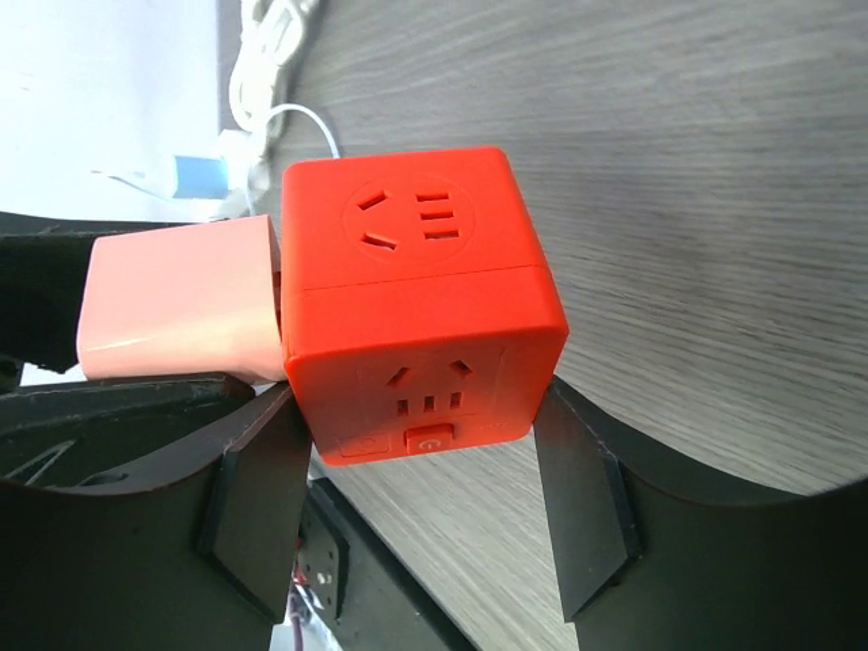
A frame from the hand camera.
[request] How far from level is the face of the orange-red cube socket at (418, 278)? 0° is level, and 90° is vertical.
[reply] 68°
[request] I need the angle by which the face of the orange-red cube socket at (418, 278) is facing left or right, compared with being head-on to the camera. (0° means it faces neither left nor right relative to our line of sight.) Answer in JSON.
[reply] {"direction": "right", "degrees": 1}
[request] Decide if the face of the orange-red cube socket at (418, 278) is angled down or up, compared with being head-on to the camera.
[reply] up
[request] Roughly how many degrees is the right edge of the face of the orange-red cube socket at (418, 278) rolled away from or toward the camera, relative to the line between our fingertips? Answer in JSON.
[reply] {"direction": "away", "degrees": 2}
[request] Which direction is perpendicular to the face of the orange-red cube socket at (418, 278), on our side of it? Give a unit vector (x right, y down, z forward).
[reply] [0.04, -0.58, -0.81]
